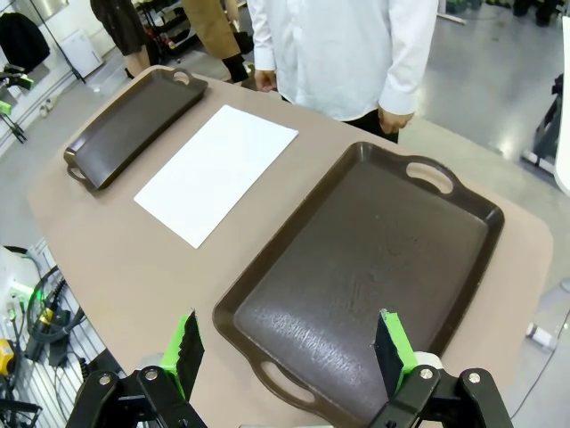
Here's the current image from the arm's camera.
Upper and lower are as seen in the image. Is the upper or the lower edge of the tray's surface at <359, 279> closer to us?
the lower edge

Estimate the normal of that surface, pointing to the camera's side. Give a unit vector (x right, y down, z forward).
x=-0.20, y=-0.52, z=-0.83

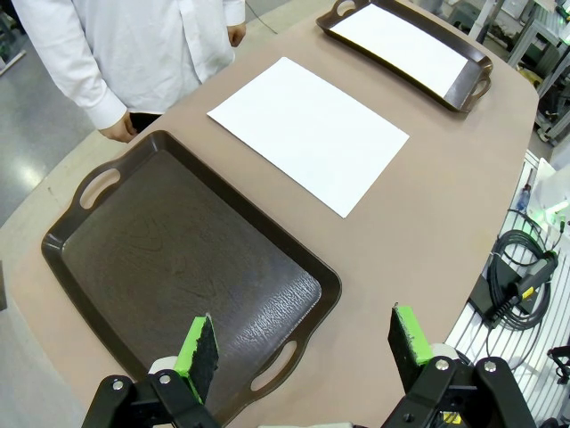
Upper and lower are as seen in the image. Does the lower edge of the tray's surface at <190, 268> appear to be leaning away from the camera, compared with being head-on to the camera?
no

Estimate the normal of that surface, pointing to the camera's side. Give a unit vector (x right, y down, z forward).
x=0.05, y=-0.38, z=-0.92

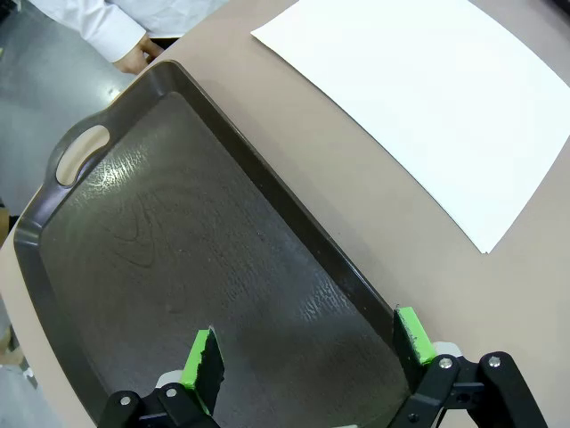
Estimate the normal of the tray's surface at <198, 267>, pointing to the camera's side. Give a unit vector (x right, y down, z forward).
x=-0.17, y=-0.17, z=-0.97

